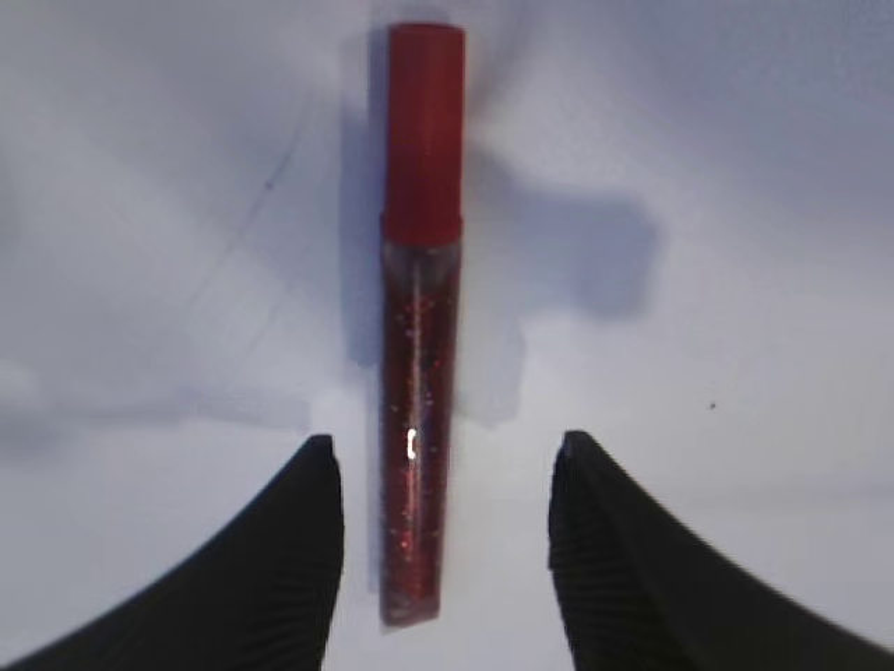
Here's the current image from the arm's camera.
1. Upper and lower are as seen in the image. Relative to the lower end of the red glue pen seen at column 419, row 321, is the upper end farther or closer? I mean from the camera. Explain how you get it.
Ends: upper column 426, row 23; lower column 412, row 625
Axis, lower to upper (right, down, forward): [0.04, -0.86, -0.51]
Result: Closer
